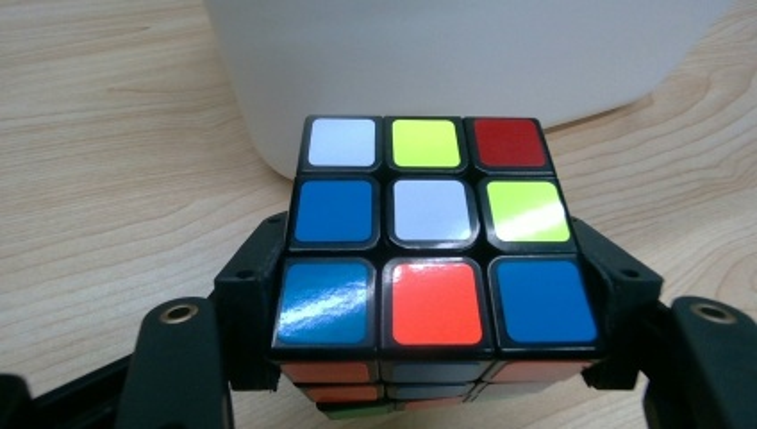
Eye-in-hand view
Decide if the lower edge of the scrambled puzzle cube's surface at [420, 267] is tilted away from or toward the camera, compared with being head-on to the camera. Toward
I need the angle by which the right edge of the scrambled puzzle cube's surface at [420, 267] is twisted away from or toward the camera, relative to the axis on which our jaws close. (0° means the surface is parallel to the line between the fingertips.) Toward by 1°
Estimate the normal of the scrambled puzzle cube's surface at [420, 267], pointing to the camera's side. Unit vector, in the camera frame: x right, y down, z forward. x=-0.01, y=-0.54, z=-0.84
